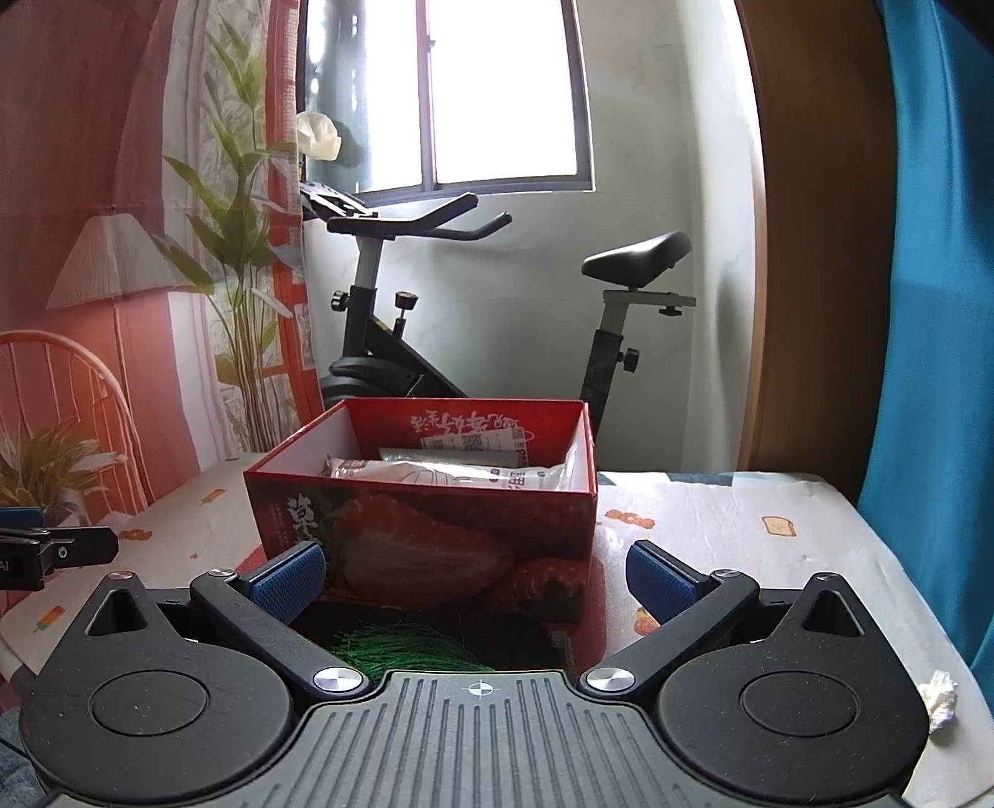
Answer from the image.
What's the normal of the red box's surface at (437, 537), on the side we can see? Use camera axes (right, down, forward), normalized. (-0.15, 0.29, -0.94)
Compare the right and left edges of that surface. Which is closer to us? The right edge.
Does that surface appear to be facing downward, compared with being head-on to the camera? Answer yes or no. Yes.
